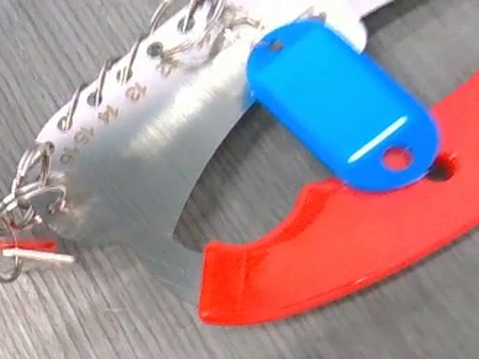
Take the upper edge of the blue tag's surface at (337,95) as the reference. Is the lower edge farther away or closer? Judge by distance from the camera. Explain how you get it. Normal (right, down, forward): (-0.19, -0.28, -0.94)
Result: Closer
